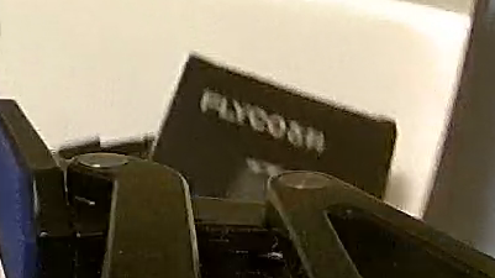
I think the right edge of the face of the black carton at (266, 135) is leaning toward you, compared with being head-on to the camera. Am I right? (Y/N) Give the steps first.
Normal (right, down, forward): (0.23, -0.42, -0.88)
Result: N
